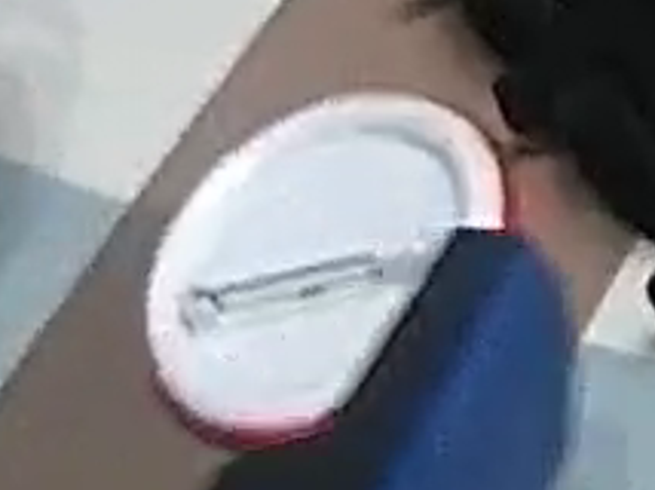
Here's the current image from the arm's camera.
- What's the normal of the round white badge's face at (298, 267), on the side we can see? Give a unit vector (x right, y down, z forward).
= (-0.47, -0.58, -0.66)
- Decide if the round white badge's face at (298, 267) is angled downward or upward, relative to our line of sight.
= upward
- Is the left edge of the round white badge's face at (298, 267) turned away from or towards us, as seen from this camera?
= away from us
